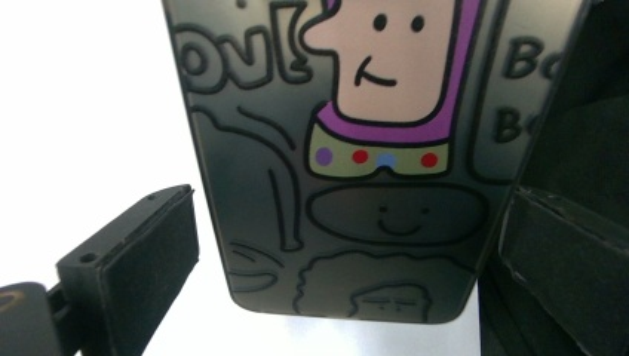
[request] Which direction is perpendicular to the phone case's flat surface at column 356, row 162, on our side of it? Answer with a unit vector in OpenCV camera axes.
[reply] x=-0.08, y=0.48, z=-0.87
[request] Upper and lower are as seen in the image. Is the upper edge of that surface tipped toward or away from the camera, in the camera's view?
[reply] toward the camera
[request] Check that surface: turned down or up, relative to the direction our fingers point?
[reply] down
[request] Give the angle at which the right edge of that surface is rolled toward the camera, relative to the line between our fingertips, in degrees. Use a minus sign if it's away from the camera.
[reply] 4
